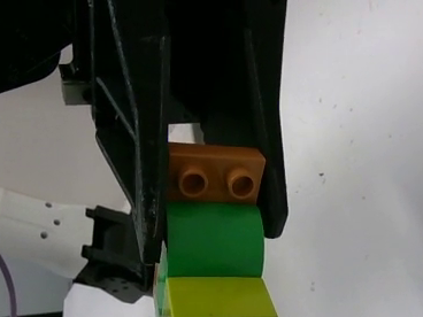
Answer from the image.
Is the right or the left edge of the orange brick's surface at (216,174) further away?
the right edge

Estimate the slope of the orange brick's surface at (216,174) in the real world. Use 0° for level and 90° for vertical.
81°

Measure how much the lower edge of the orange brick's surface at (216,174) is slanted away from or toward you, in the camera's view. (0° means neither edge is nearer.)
10° away from me

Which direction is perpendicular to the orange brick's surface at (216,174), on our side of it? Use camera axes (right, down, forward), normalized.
(0.24, 0.13, -0.96)

